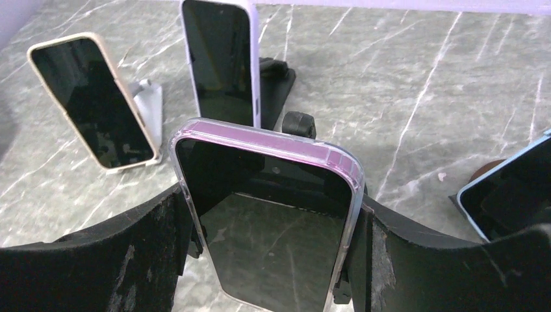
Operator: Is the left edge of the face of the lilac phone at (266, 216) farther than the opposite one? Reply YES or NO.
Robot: YES
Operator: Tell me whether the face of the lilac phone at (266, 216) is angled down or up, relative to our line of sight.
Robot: Down
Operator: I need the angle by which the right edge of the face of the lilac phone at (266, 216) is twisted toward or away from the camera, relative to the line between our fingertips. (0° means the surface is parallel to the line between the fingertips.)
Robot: Toward by 15°
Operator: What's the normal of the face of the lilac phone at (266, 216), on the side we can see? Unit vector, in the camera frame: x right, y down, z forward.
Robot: [-0.28, 0.62, -0.73]
